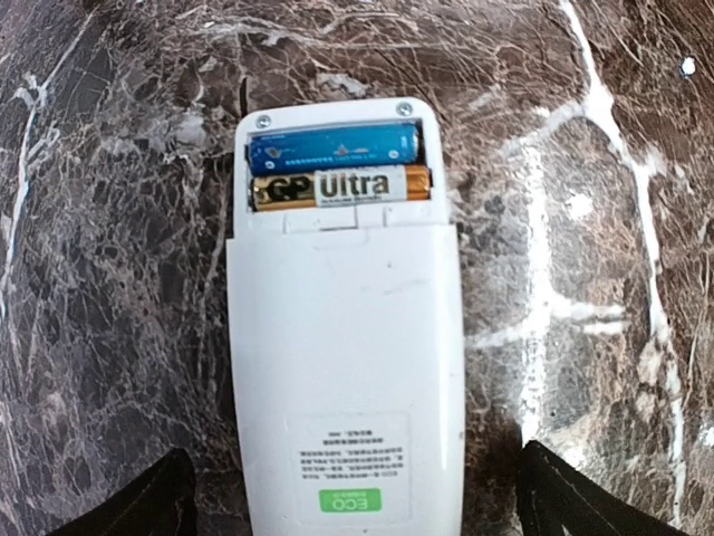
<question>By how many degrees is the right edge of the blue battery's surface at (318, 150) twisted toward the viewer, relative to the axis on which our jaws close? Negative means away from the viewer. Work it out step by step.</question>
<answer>Normal (right, down, forward): [-0.04, -0.07, -1.00]
Line between the fingertips: [1.00, -0.02, 0.01]
Result: 3</answer>
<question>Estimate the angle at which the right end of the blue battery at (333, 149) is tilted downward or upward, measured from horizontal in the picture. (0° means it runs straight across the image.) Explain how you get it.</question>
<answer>Ends: right (418, 143); left (248, 158)
Result: Upward by 5°.</answer>
